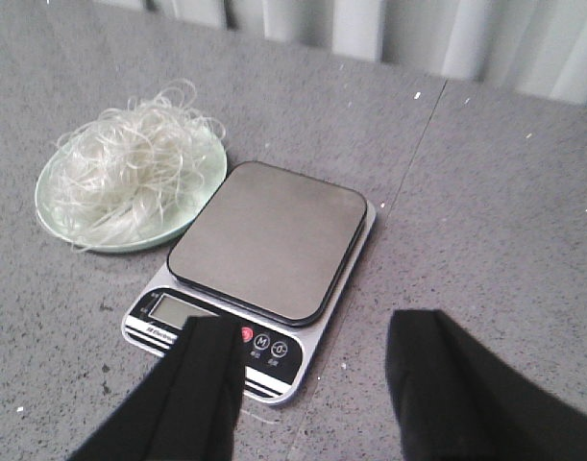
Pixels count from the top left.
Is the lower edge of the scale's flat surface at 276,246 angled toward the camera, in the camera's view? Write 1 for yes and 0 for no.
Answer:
1
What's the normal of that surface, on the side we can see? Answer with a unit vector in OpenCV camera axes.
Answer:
[-0.04, -0.60, -0.80]
